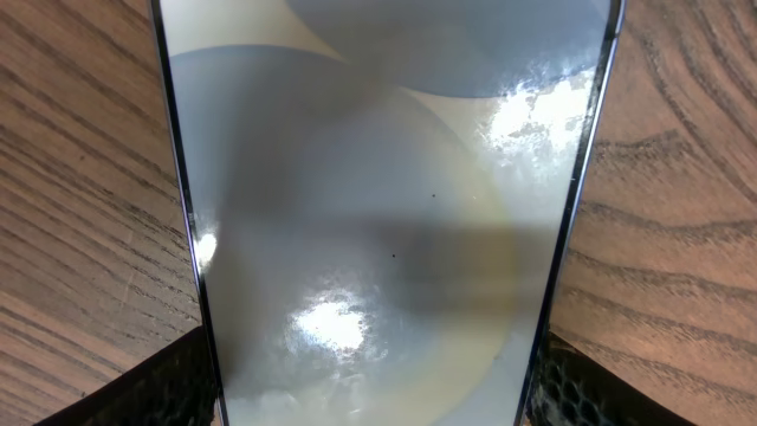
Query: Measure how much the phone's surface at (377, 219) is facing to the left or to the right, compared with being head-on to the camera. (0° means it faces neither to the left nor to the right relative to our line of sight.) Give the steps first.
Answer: Normal (right, down, forward): [-0.04, 0.35, -0.94]
Result: Left by 2 degrees.
